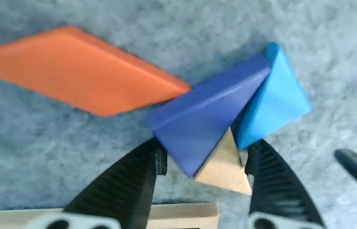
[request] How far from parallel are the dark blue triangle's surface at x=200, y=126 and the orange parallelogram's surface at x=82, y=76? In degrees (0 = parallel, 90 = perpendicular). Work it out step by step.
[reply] Normal (right, down, forward): x=0.27, y=0.69, z=-0.67
Other normal: x=0.06, y=0.57, z=-0.82
Result: 16 deg.
